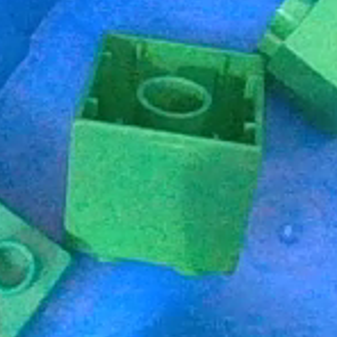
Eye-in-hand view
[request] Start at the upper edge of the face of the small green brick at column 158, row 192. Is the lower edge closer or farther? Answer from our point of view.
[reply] farther
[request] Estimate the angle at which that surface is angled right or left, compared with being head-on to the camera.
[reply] 8 deg left
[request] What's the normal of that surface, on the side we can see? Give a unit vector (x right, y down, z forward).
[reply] [-0.11, 0.41, -0.90]
